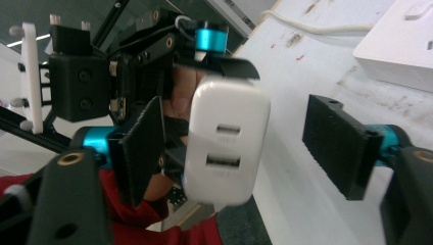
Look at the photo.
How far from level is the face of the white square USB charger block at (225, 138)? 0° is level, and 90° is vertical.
74 degrees

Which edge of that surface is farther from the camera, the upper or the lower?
lower

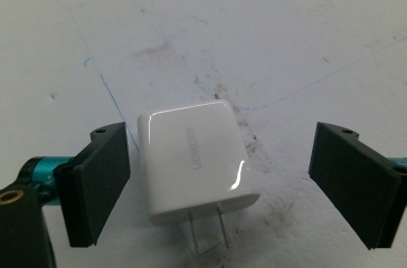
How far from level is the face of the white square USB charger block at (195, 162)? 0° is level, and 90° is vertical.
3 degrees

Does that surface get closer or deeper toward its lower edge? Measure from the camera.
closer

